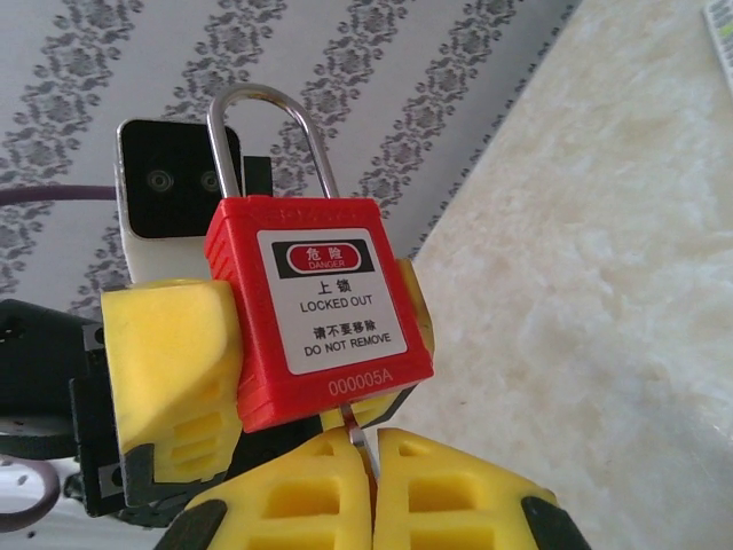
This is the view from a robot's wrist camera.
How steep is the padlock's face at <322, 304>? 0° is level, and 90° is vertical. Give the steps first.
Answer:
Normal (right, down, forward): [0.45, -0.37, -0.81]
Up: [-0.81, -0.42, -0.41]
Result: 83°.
